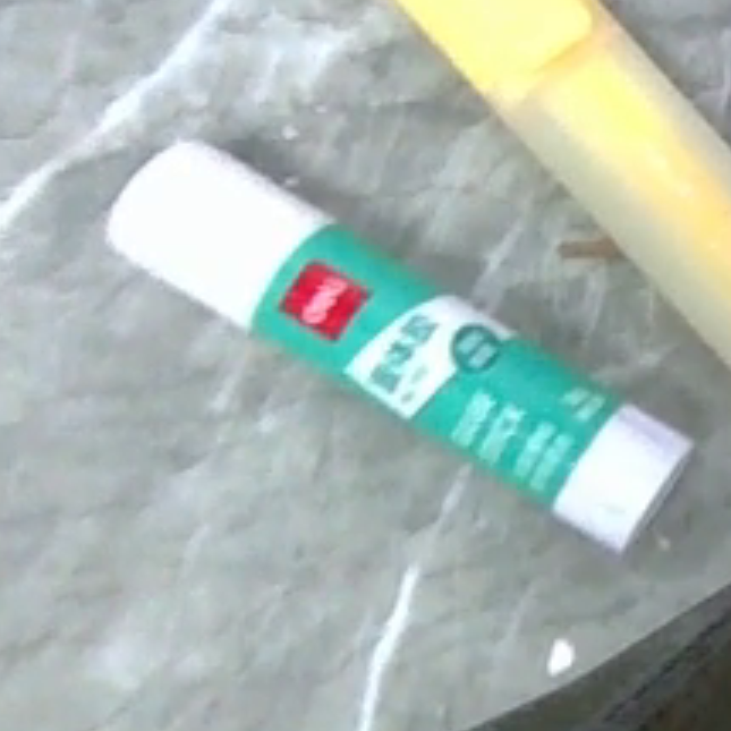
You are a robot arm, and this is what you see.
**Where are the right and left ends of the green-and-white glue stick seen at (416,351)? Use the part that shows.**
(664,498) and (129,181)

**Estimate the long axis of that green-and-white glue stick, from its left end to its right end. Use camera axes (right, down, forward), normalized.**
(0.81, 0.53, -0.27)

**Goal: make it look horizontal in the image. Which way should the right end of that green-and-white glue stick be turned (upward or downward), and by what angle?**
Turn it up by 31°

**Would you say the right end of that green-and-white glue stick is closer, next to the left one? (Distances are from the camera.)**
Yes

